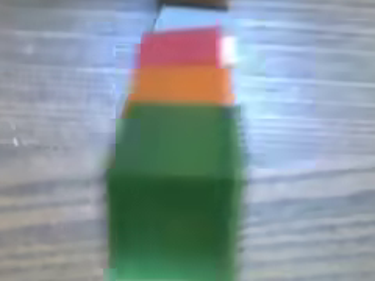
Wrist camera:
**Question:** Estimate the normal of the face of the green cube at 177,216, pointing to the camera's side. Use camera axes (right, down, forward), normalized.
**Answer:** (-0.08, 0.43, -0.90)

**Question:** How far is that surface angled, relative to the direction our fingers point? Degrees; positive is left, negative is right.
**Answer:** 1

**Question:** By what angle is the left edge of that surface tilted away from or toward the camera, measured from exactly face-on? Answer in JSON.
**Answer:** {"direction": "away", "degrees": 7}

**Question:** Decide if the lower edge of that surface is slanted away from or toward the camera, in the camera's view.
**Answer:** away

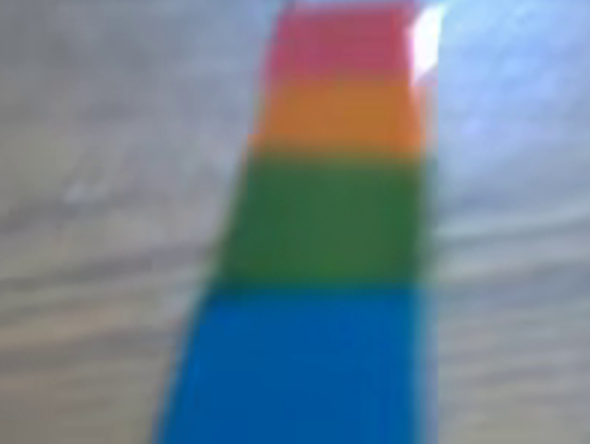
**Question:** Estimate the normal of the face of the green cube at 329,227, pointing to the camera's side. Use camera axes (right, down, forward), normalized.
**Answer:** (-0.12, -0.77, -0.63)

